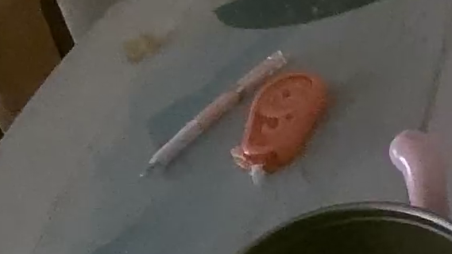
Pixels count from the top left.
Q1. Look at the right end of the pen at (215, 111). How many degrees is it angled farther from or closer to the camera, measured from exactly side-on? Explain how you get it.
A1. Ends: right (285, 55); left (148, 171)
Axis, left to right (right, down, forward): [0.74, -0.60, 0.29]
Result: 17 degrees farther from the camera

